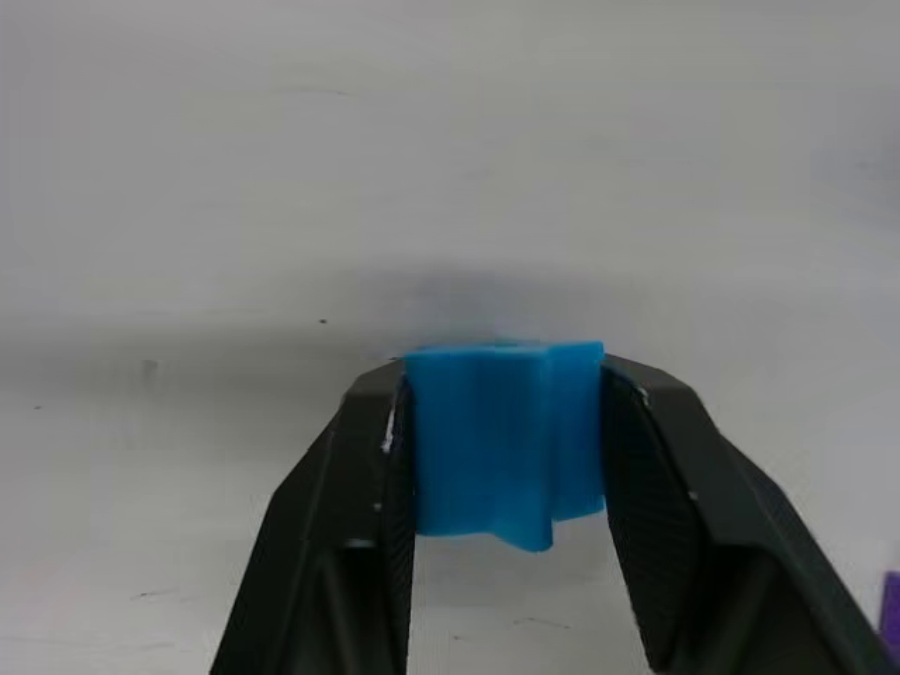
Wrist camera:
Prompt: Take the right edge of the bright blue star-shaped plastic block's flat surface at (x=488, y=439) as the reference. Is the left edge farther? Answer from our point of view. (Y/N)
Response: Y

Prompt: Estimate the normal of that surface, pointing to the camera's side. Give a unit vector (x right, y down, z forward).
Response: (-0.21, 0.05, -0.98)

